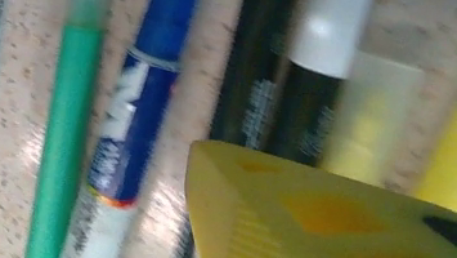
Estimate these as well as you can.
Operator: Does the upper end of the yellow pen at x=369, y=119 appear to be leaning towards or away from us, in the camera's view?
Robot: Towards.
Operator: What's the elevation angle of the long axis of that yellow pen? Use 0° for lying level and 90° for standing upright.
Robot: 1°.
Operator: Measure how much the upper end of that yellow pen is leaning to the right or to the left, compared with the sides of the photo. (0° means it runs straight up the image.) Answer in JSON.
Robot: {"direction": "right", "degrees": 21}
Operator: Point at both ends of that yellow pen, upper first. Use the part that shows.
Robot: x=391, y=60 and x=346, y=179
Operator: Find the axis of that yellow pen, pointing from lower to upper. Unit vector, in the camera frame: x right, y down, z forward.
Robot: [0.32, -0.88, -0.34]
